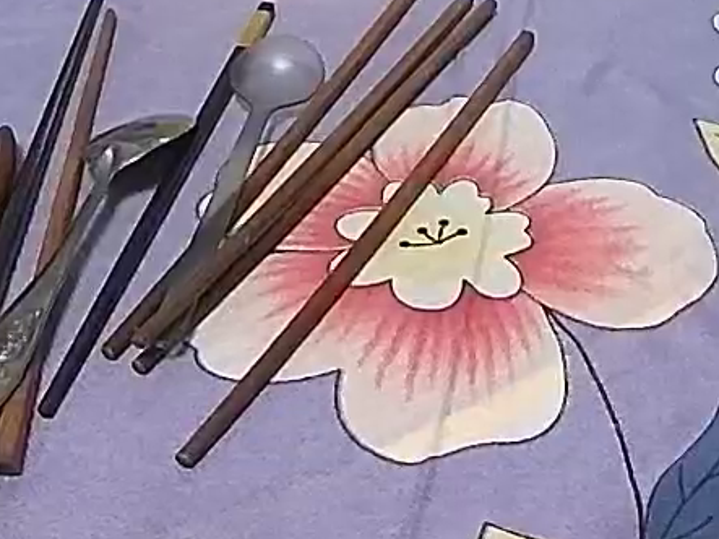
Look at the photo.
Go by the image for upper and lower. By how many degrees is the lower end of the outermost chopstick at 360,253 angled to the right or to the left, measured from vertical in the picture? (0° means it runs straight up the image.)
39° left.
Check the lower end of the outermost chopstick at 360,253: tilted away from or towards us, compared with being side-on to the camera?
Towards.
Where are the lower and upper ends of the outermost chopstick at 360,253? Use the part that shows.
180,464 and 531,31
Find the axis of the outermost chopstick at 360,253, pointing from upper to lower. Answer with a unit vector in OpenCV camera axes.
x=-0.47, y=0.61, z=-0.64
